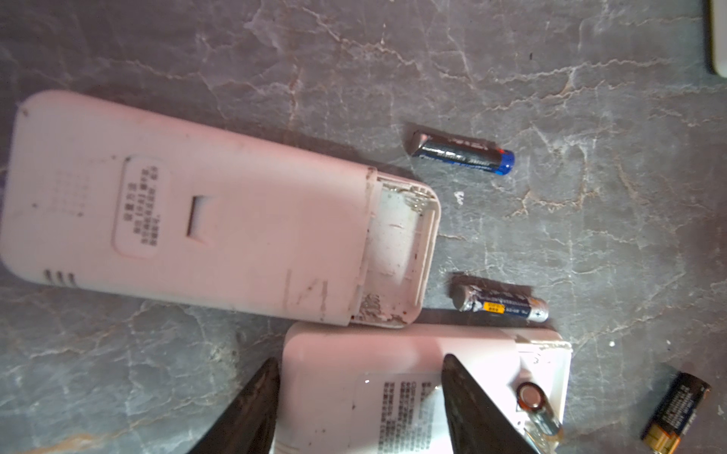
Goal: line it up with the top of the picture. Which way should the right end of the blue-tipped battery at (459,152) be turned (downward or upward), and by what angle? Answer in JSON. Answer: {"turn": "up", "degrees": 13}
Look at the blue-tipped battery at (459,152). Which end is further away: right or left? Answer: The right end
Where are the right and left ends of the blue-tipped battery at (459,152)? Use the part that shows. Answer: (513,165) and (411,141)
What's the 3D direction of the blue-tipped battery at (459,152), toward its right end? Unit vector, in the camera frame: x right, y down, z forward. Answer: x=0.97, y=0.14, z=0.22
